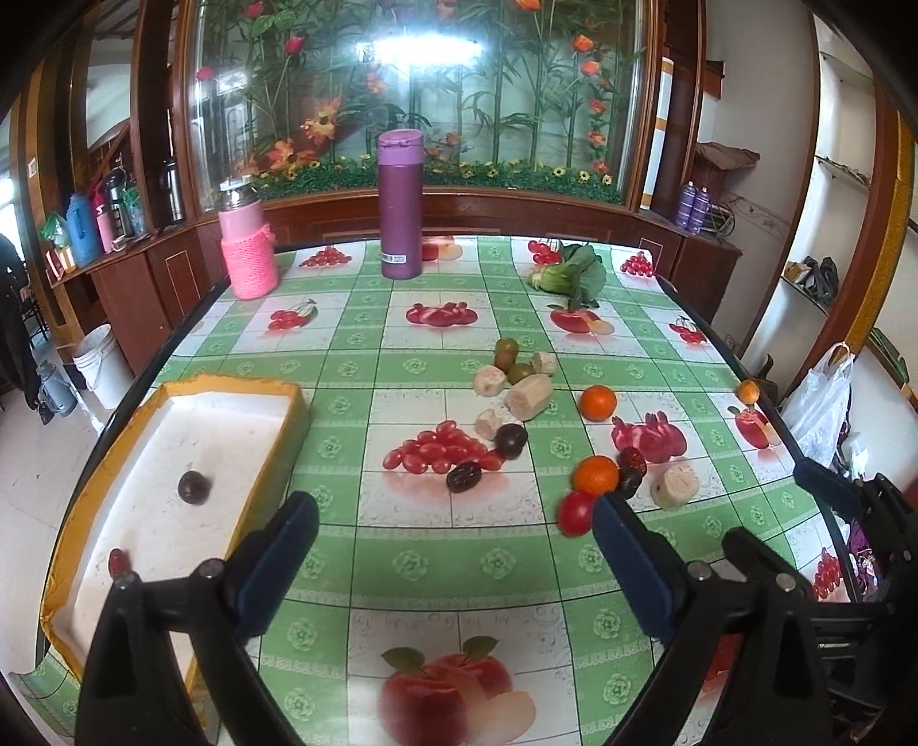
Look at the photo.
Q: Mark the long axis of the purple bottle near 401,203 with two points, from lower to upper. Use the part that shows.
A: 402,279 and 402,129
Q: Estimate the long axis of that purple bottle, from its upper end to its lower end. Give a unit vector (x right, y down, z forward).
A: x=-0.06, y=0.77, z=0.63
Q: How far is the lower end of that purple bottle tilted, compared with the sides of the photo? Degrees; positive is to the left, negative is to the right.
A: 0
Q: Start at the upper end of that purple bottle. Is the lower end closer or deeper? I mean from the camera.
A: Deeper
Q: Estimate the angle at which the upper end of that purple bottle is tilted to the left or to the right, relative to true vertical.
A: 0°
